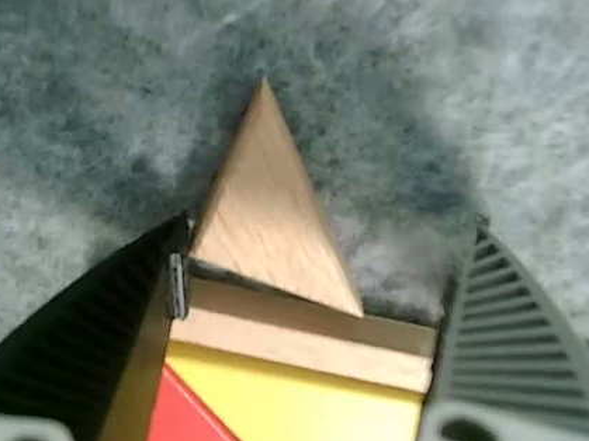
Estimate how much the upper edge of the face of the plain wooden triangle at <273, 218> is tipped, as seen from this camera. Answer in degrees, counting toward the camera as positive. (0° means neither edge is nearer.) 31
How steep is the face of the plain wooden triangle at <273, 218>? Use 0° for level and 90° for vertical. 1°
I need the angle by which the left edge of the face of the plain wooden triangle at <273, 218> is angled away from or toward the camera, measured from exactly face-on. Toward the camera by 5°
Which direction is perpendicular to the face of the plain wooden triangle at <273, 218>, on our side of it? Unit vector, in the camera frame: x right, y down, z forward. [0.11, 0.52, -0.85]
